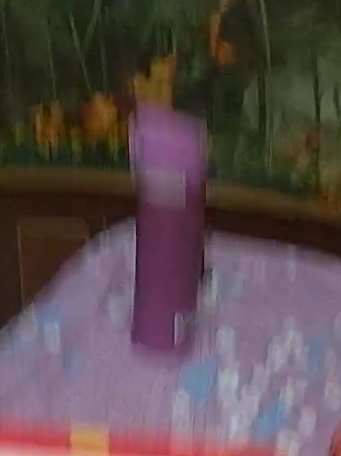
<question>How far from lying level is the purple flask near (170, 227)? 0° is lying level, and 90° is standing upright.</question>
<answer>87°</answer>
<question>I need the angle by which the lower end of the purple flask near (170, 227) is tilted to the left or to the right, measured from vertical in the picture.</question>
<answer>to the left by 1°</answer>
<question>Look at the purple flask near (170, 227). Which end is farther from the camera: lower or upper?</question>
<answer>the lower end</answer>
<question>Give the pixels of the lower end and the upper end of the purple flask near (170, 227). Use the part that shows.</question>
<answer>(162, 351) and (168, 105)</answer>
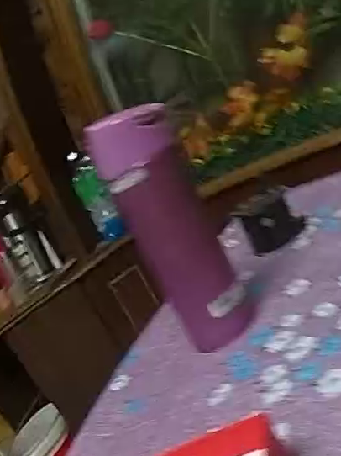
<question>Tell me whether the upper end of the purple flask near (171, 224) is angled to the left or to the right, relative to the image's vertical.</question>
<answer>to the left</answer>
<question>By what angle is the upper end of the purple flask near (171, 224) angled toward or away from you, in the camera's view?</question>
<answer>toward me by 9°</answer>
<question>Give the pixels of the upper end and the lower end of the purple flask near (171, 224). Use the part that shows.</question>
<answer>(123, 104) and (229, 342)</answer>
